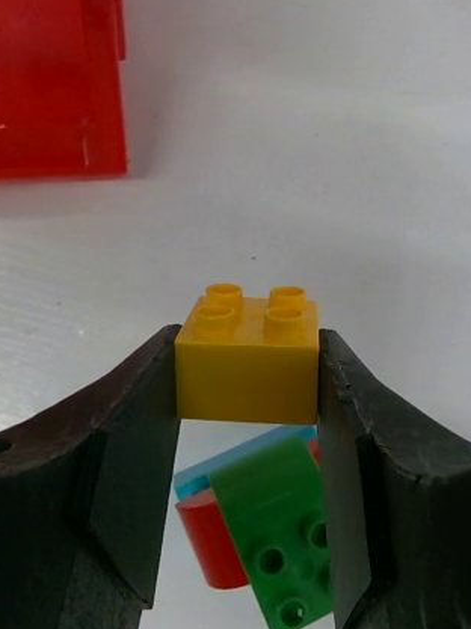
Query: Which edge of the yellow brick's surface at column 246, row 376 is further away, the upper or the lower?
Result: The lower edge
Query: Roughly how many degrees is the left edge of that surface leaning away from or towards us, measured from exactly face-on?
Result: 6 degrees away from us
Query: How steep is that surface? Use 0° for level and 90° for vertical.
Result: 27 degrees
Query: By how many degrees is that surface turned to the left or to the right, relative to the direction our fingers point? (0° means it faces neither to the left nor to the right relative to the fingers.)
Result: 3 degrees to the left
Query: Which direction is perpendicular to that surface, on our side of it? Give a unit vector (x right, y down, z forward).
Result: x=-0.11, y=0.40, z=-0.91
